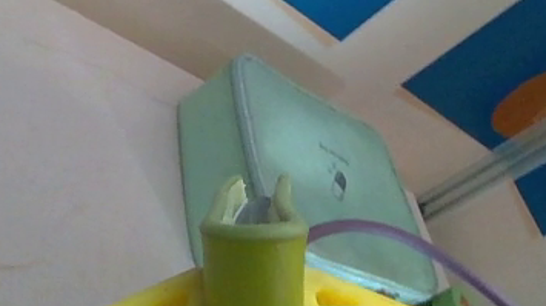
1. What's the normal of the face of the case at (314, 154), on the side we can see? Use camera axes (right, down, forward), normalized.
[0.72, -0.47, -0.51]
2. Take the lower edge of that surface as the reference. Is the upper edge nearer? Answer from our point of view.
no
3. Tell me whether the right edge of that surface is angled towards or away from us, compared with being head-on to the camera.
away
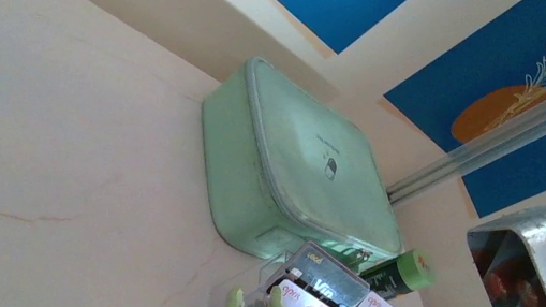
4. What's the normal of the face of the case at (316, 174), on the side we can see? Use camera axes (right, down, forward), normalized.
[0.72, -0.50, -0.48]
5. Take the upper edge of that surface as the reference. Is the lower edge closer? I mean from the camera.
yes
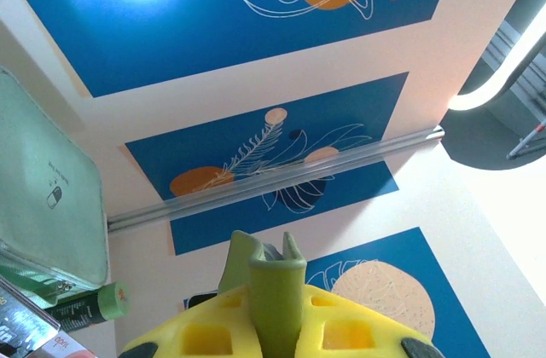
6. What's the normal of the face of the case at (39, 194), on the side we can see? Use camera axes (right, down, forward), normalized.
[0.96, -0.25, 0.12]
